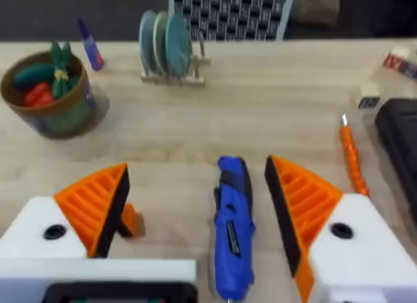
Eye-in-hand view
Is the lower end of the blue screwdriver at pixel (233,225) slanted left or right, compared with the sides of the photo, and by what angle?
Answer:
Left by 1 degree.
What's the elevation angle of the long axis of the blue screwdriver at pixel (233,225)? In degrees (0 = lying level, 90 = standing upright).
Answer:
1 degree.
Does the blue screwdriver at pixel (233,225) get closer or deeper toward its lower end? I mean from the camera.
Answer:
Closer.
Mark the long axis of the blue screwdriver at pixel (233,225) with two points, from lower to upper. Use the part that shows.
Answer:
(232,302) and (234,156)
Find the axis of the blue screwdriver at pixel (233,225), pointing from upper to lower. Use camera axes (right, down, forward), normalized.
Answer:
x=-0.06, y=0.83, z=-0.56
